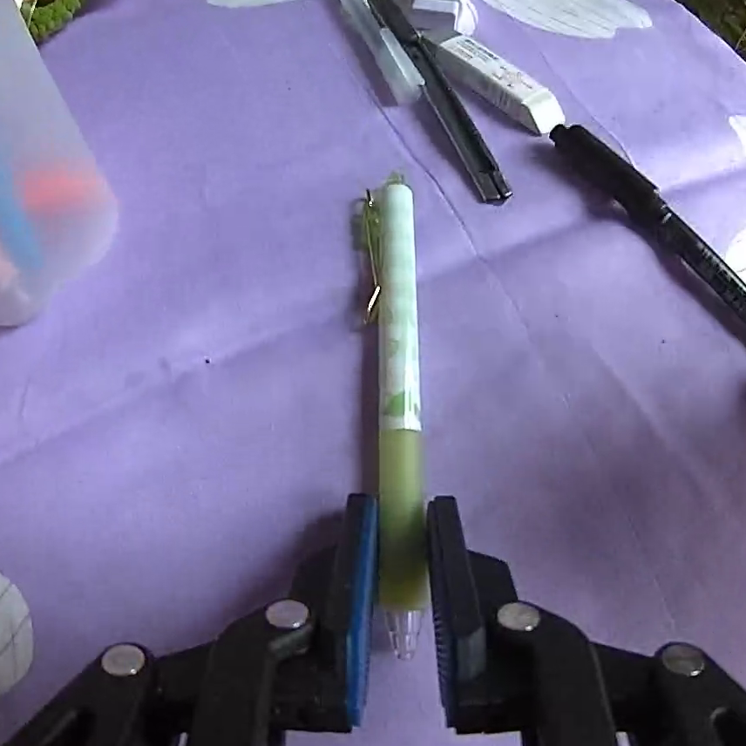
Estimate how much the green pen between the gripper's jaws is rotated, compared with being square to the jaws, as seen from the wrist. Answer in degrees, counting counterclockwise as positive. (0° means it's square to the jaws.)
2
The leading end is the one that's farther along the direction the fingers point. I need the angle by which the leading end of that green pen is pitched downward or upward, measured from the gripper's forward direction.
upward by 53°
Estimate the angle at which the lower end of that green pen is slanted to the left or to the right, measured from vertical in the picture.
to the right by 1°
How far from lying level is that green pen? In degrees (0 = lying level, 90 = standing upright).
2°
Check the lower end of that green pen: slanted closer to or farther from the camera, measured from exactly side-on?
closer to the camera
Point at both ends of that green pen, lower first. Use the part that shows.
<405, 658> and <394, 174>
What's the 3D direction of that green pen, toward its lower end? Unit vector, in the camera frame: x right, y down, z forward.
[0.00, 0.92, -0.38]
